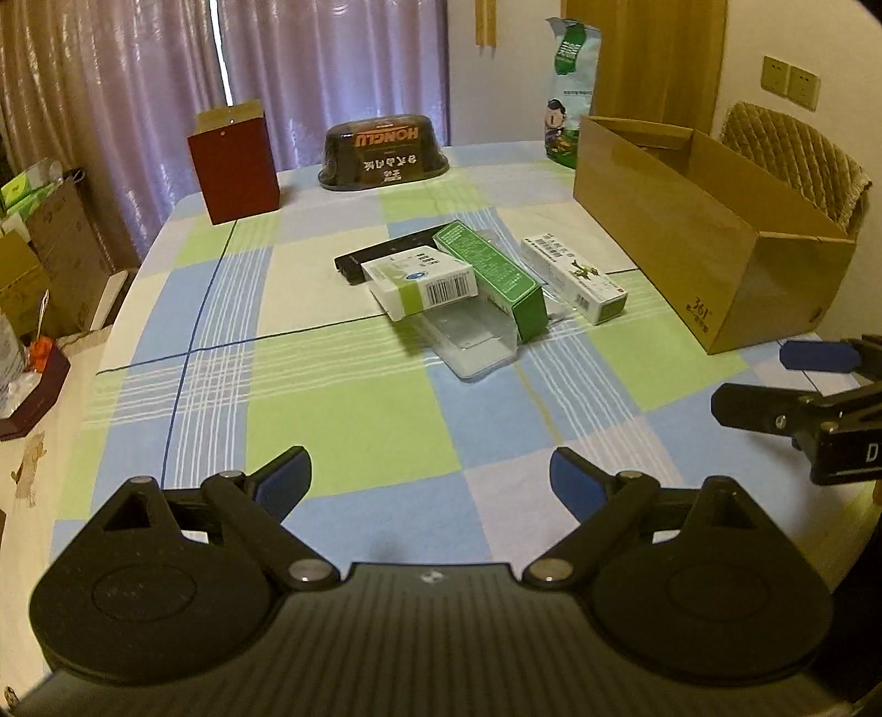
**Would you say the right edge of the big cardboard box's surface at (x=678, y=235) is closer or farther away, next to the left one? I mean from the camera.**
closer

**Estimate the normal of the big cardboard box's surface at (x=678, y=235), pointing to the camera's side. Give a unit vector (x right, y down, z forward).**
[-0.98, 0.16, -0.07]

